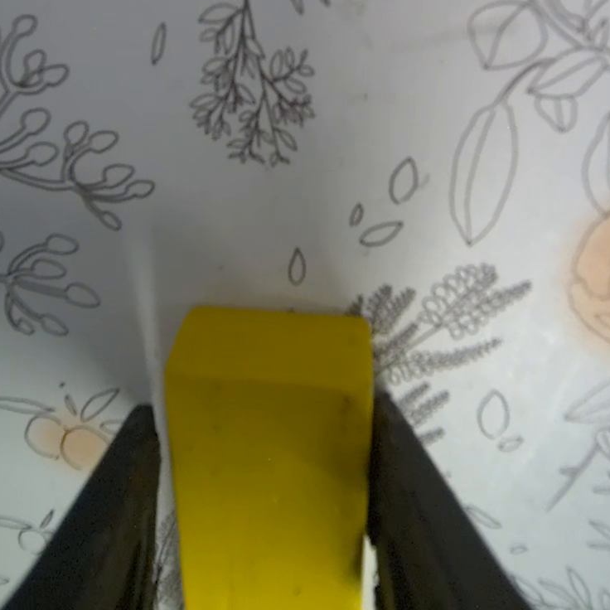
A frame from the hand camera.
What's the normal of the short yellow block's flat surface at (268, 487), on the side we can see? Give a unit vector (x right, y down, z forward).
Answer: (-0.03, 0.58, -0.82)
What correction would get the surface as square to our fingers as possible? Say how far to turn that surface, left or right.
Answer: Turn it right by 6 deg.
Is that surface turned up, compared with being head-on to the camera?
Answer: No.
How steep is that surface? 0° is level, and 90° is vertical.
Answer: 2 deg.
